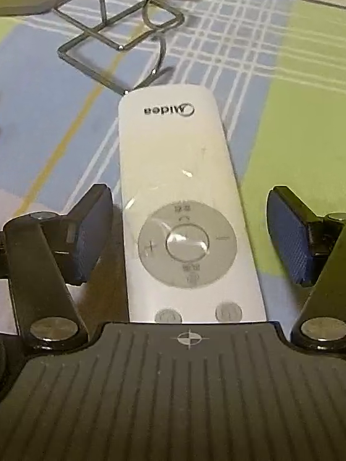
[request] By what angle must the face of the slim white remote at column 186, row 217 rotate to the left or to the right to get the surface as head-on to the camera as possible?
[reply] Turn it right by 2°.
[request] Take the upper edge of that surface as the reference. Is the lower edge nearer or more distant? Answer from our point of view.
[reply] Nearer.
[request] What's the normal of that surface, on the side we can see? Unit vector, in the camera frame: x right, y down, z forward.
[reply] x=-0.05, y=-0.46, z=-0.89
